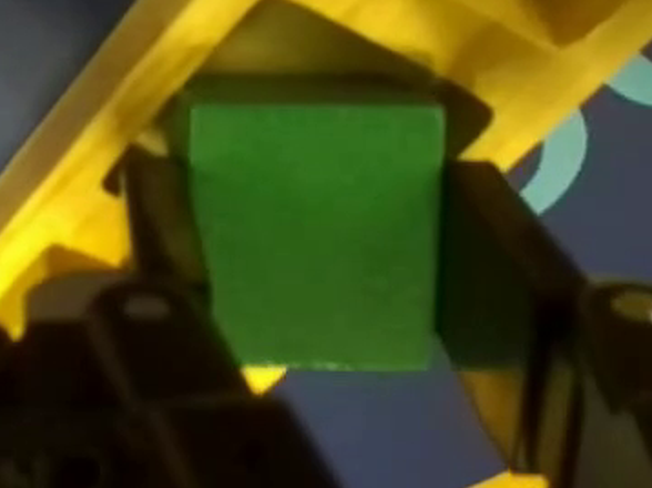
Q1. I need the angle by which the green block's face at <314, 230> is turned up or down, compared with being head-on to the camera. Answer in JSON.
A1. {"direction": "down", "degrees": 18}

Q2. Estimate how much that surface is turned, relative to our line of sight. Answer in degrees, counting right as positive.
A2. 9

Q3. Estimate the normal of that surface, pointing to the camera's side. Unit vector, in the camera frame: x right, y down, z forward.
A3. x=0.15, y=0.32, z=-0.94

